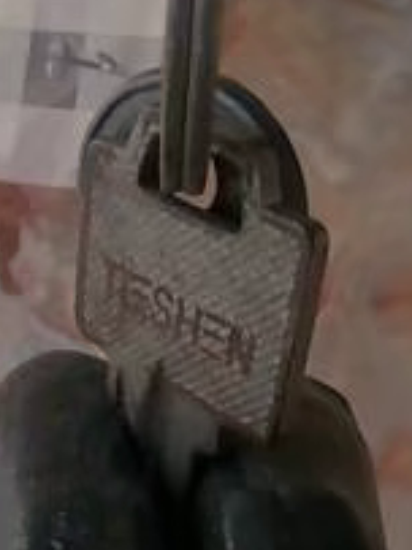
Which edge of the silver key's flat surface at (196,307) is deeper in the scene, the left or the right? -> The left edge.
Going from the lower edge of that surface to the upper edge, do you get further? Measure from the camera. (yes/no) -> No.
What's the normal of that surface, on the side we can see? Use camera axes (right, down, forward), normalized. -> (-0.55, 0.16, -0.82)
